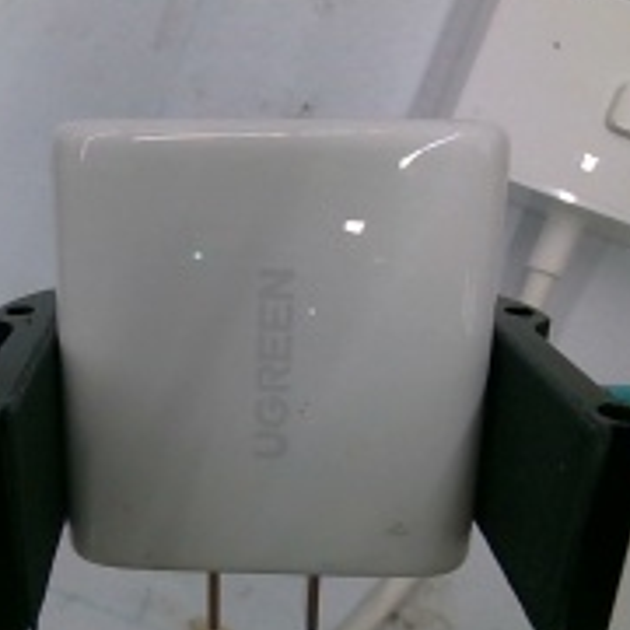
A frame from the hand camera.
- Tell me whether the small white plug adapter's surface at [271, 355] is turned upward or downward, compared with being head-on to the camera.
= Down
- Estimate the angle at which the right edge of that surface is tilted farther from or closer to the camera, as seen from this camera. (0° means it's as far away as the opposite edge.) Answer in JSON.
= {"direction": "farther", "degrees": 1}
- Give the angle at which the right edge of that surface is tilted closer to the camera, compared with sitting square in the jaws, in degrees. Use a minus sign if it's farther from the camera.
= 5
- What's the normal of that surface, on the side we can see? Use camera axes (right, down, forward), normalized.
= [0.08, 0.17, -0.98]
